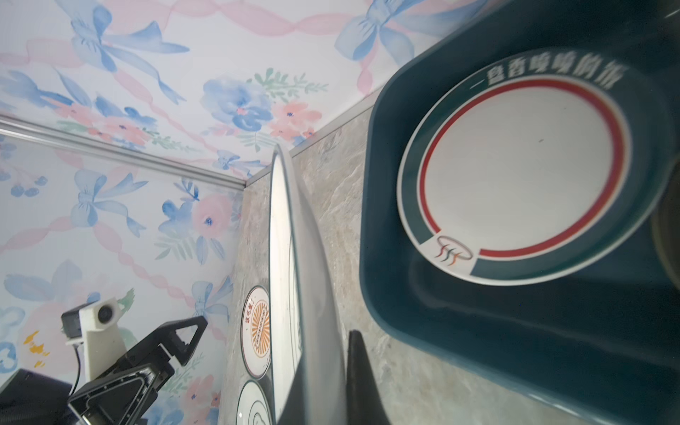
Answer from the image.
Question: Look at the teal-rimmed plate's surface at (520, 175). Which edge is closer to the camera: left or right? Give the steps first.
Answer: Normal (right, down, forward): x=-0.78, y=-0.18, z=-0.60
Result: right

